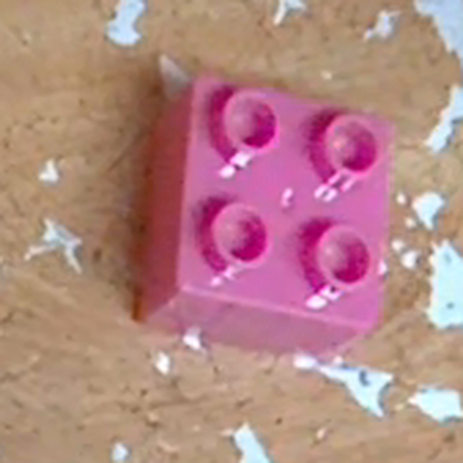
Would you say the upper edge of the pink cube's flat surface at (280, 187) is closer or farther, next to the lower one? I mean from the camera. Farther.
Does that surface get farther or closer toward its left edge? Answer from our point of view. Closer.
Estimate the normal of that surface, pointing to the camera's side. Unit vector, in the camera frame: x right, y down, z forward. (0.32, -0.23, -0.92)
